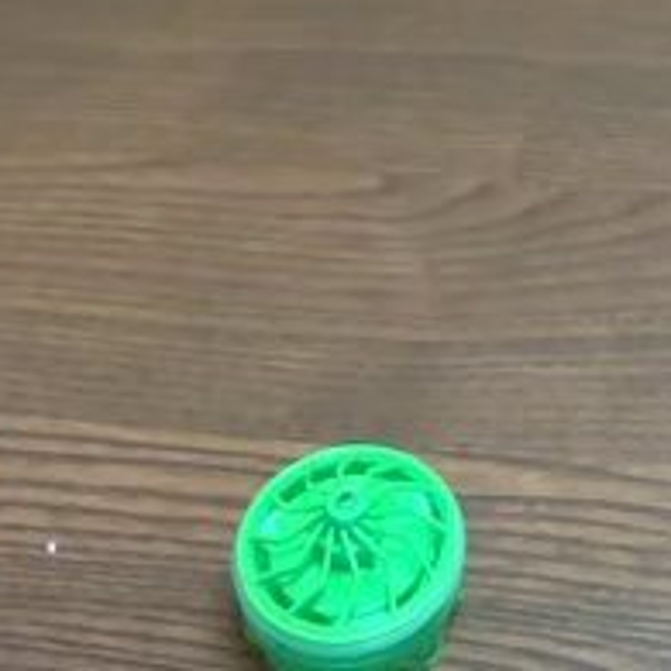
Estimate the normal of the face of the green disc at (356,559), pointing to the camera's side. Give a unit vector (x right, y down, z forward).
(-0.06, -0.69, -0.72)
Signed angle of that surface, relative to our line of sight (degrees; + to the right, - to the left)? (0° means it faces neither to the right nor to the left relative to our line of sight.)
-4
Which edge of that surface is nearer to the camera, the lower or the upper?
Lower.
